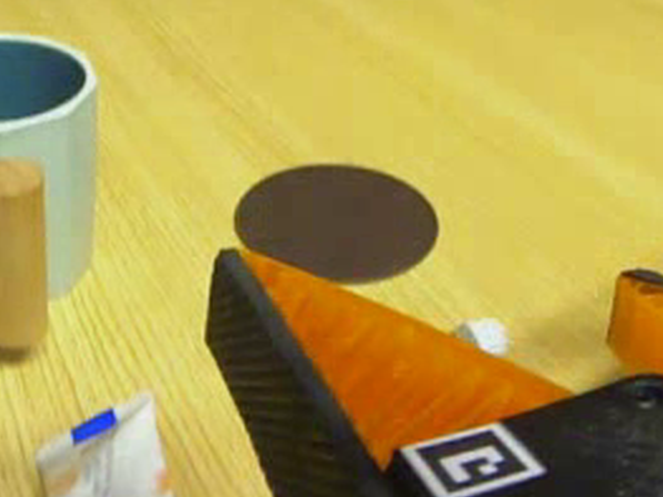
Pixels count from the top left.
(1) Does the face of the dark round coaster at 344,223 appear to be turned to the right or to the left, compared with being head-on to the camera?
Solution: To the right.
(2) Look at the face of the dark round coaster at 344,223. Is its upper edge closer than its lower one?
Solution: No.
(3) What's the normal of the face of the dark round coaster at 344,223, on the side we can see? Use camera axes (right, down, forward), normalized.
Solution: x=0.18, y=-0.69, z=-0.70
